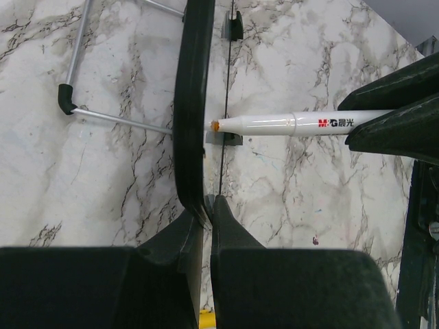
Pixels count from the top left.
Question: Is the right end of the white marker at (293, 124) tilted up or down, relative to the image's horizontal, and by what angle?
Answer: Up by 3°

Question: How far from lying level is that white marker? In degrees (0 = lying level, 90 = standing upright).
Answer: 18°

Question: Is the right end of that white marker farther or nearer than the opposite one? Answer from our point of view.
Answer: Farther

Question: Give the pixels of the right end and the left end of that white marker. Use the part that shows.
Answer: (390, 120) and (210, 128)

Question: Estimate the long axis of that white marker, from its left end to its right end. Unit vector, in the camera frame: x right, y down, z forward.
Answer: x=0.99, y=-0.06, z=0.11

